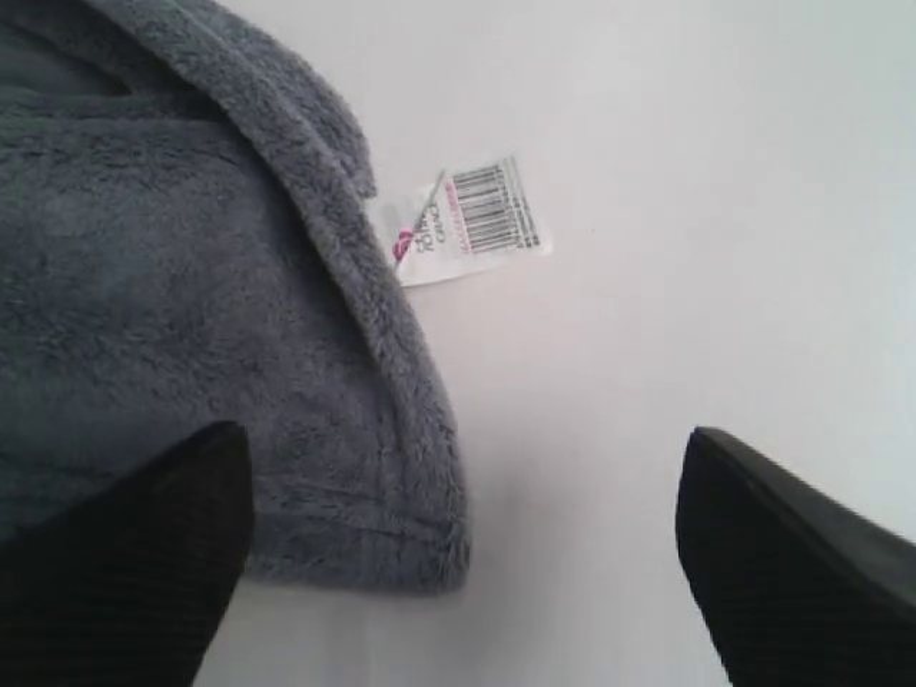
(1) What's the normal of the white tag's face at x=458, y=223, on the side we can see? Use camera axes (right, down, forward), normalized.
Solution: (-0.19, -0.09, -0.98)
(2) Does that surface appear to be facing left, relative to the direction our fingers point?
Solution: yep
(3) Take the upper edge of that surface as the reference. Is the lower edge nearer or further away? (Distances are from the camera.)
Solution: nearer
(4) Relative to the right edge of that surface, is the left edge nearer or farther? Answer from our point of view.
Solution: farther
